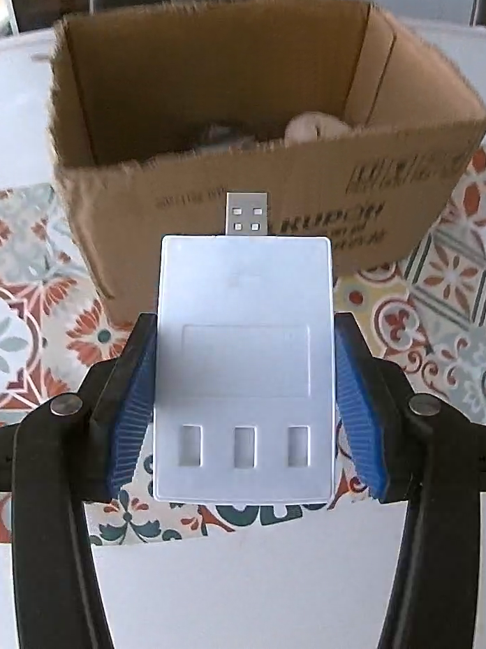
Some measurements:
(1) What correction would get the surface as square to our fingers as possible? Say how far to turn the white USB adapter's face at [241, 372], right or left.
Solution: turn it left by 2 deg
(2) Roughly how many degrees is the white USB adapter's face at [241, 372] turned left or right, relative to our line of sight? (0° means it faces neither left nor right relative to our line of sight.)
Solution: right by 2 deg
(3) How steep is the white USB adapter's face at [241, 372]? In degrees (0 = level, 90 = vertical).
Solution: 14 deg
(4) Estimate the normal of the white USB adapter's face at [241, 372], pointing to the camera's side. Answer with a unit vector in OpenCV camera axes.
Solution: x=0.04, y=-0.15, z=-0.99
